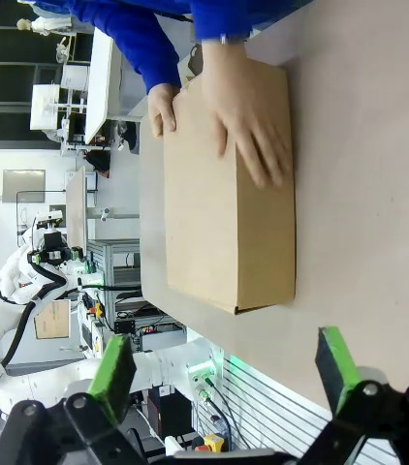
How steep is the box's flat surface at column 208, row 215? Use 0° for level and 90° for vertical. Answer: 2 deg
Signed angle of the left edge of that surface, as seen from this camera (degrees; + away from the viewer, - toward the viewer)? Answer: 61
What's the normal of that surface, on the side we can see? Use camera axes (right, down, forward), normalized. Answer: x=-0.88, y=0.01, z=-0.48
